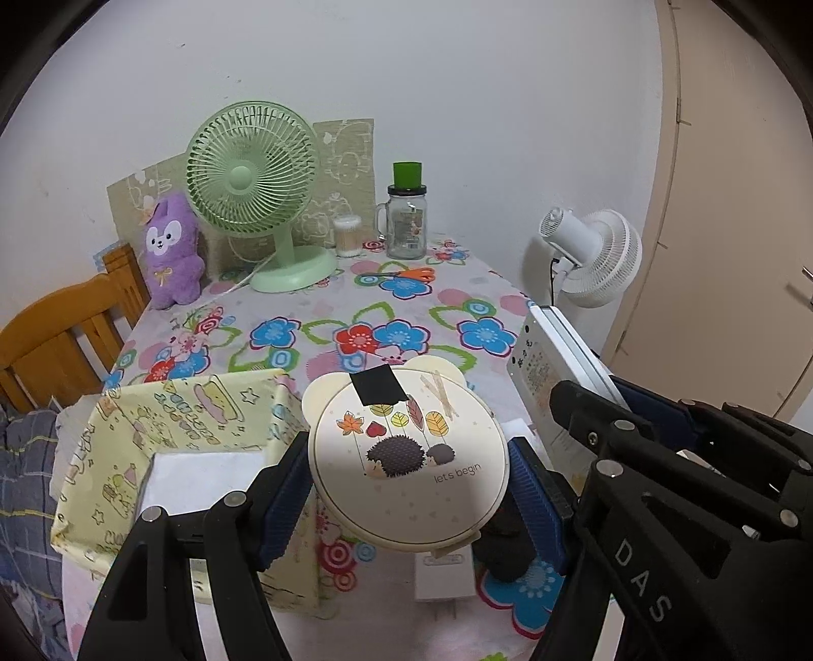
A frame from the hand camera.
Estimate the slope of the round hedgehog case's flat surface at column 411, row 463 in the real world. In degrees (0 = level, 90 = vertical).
14 degrees
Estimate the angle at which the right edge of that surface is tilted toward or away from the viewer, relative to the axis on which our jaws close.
10 degrees away
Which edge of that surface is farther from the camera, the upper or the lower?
upper
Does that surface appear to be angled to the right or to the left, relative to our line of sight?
right
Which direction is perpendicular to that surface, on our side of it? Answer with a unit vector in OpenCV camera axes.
x=0.18, y=-0.70, z=-0.69
